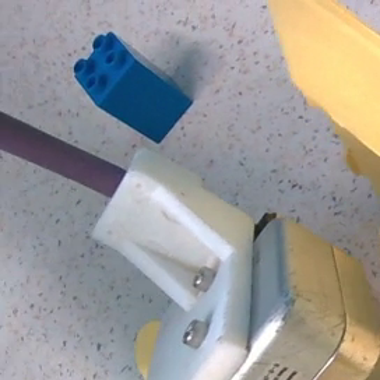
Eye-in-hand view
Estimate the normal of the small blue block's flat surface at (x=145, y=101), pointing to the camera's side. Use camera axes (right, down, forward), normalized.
x=0.36, y=0.53, z=-0.77
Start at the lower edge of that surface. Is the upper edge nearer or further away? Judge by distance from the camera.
Nearer.
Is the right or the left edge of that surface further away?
The right edge.
